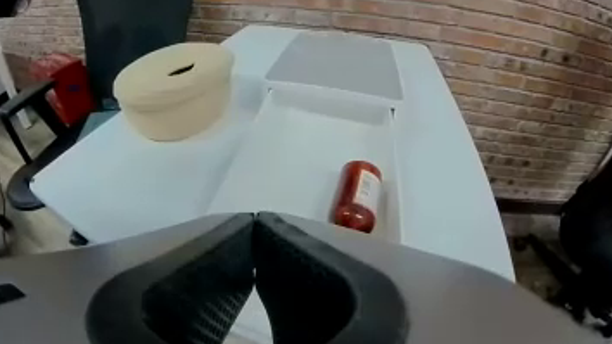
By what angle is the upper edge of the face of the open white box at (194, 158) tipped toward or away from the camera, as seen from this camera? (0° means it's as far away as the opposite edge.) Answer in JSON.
{"direction": "away", "degrees": 46}
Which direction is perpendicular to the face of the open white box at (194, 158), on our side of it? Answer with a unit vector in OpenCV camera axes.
(0.10, -0.68, -0.73)
